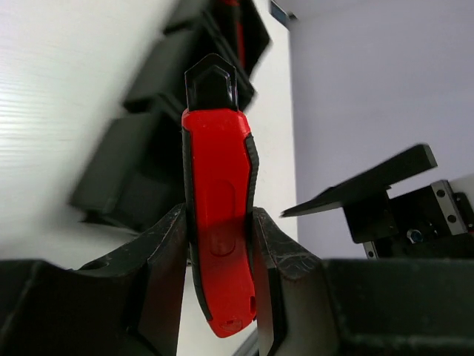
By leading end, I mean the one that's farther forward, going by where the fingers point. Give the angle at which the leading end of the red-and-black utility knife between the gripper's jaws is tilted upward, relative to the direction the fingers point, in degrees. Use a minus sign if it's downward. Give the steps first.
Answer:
Ends: upper [210, 54]; lower [225, 337]
Axis, lower to upper (right, down, forward): (-0.03, -0.96, -0.29)
Fingers: (0.00, -0.77, 0.64)
Result: 56
